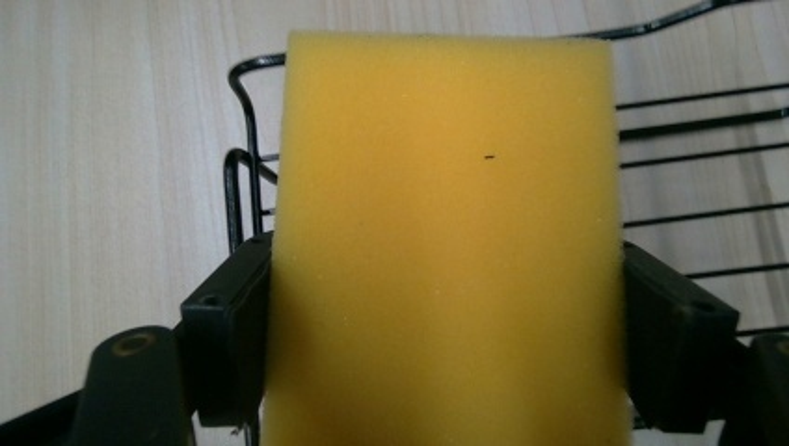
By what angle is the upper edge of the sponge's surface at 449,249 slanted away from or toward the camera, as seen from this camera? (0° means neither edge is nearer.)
Away from the camera by 2 deg.

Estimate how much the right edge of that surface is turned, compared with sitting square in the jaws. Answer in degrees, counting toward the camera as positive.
0

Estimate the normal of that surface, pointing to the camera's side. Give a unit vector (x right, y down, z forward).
x=0.00, y=-0.09, z=-1.00

